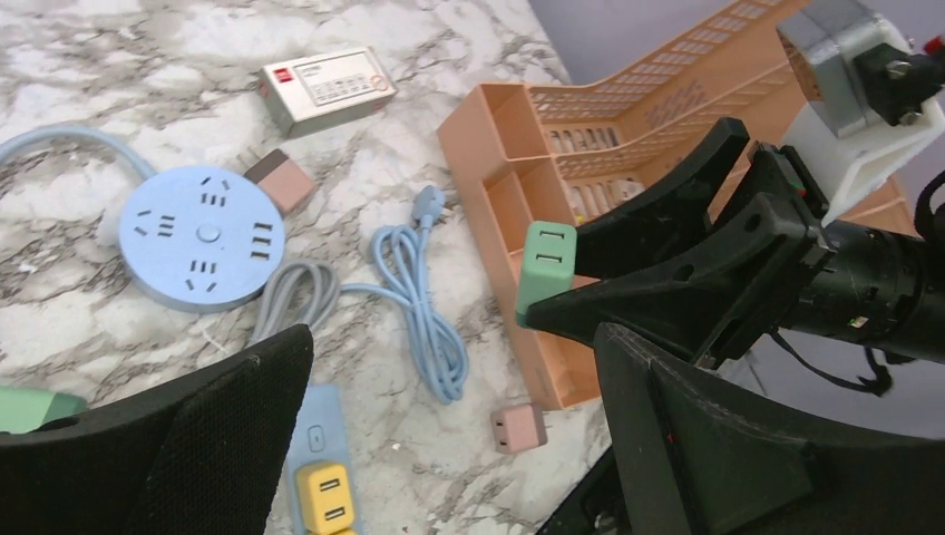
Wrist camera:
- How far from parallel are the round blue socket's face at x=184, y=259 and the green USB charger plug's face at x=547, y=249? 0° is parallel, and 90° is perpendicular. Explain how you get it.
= Normal (right, down, forward): [0.53, -0.28, -0.80]
Other normal: [0.01, -0.68, -0.73]
Result: 39°
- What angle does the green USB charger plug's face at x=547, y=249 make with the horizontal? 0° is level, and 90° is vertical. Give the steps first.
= Normal (right, down, forward): [0.01, -0.68, -0.73]
Up: [0.53, -0.28, -0.80]
Result: 39°
